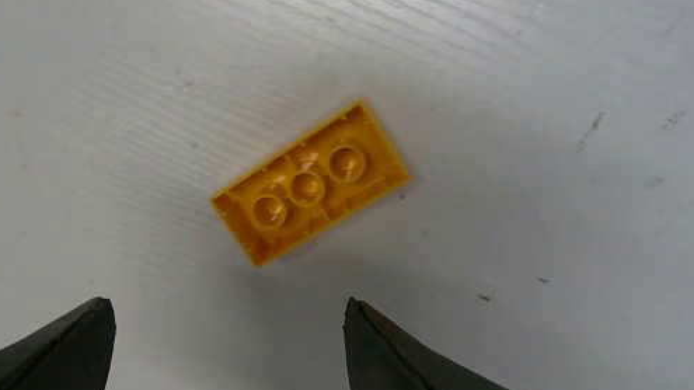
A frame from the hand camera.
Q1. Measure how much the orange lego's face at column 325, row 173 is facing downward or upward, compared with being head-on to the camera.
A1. 15 degrees downward

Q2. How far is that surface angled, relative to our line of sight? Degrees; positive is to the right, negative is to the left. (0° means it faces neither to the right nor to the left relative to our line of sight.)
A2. -5

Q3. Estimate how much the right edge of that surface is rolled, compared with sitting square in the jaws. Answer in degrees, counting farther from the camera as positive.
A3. -12

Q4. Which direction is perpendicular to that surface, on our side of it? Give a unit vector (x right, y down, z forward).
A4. (-0.05, 0.30, -0.95)

